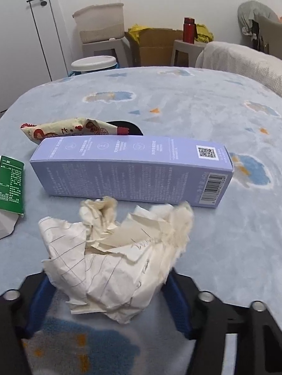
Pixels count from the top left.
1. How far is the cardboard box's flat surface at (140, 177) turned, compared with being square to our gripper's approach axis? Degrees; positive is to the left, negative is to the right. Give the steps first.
Normal (right, down, forward): (-0.09, 0.73, -0.68)
Fingers: (-0.16, -0.14, 0.98)
Result: 14
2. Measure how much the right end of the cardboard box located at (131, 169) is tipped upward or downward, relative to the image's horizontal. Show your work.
Ends: right (232, 182); left (30, 164)
Result: 5 degrees downward.
